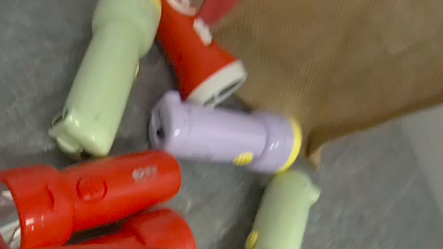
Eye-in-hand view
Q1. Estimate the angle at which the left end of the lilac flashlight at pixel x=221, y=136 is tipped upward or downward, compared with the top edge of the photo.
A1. up by 12°

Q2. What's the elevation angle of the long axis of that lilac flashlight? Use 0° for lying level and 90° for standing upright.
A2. 4°

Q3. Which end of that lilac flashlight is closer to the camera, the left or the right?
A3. left

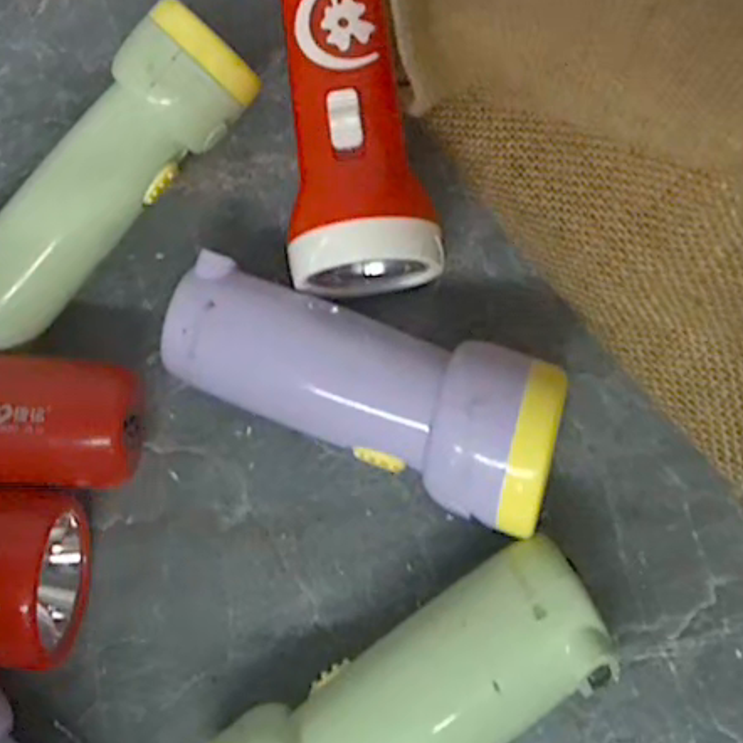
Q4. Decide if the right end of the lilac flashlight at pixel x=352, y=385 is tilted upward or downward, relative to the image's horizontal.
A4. down

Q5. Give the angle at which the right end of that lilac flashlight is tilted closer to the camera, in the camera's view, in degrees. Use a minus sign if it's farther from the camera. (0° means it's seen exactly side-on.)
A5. 13

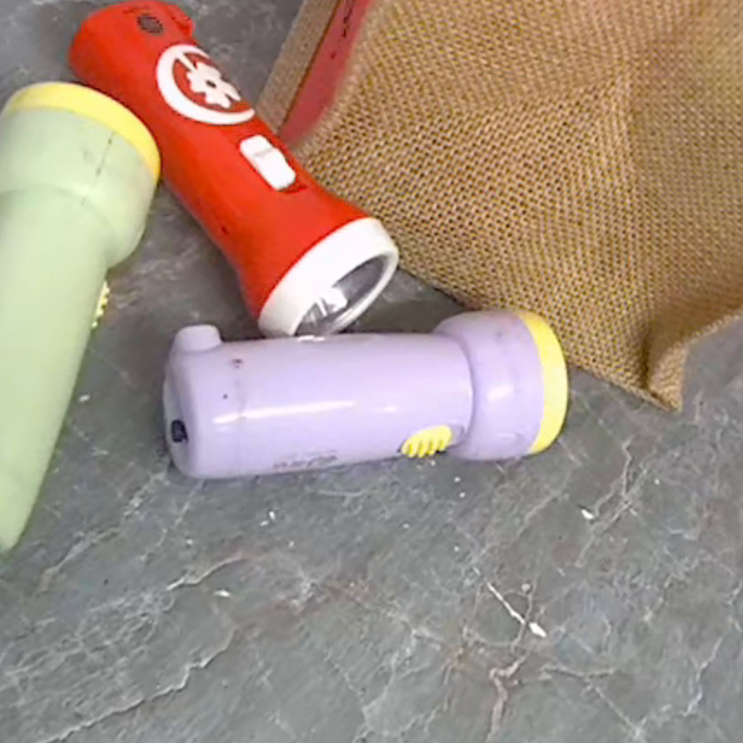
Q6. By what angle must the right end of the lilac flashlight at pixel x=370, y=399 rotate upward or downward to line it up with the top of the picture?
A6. turn it down by 5°

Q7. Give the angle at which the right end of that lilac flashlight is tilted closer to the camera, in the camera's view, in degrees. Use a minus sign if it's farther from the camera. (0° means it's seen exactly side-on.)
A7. -25

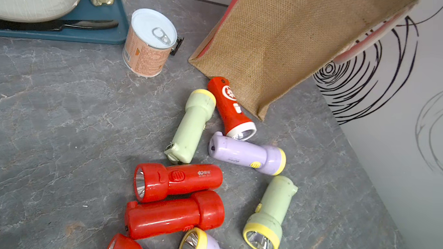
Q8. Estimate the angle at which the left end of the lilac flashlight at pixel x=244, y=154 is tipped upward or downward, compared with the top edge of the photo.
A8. up by 14°

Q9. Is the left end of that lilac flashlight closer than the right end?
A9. yes

